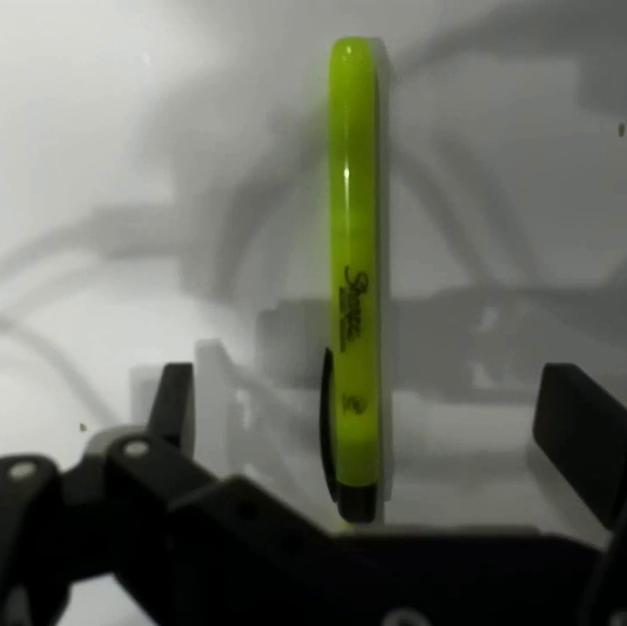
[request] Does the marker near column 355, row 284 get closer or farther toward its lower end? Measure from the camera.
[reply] Farther.
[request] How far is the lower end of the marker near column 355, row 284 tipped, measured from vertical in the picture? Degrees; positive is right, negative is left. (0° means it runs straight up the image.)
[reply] -1
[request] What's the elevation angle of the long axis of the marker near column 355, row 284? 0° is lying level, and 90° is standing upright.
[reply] 0 deg.
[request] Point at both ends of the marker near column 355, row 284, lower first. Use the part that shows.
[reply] column 352, row 522 and column 358, row 37
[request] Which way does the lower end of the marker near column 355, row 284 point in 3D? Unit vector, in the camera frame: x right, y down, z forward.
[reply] (0.01, 0.96, 0.27)
